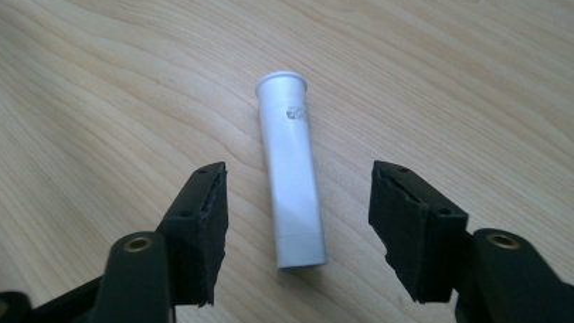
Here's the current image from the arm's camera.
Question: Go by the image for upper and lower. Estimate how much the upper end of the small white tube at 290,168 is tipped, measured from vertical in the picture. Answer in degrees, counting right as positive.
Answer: -8

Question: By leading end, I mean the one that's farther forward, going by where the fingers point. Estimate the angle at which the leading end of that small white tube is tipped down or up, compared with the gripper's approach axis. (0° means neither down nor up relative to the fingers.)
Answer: 52° up

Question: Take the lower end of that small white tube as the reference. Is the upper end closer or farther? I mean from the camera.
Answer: Farther

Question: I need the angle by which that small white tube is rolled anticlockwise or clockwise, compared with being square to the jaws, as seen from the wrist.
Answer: 8° anticlockwise

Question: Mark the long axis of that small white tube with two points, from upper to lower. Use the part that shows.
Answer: 276,72 and 304,266

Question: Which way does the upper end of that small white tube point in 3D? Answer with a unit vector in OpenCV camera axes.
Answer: [-0.13, -0.93, 0.33]

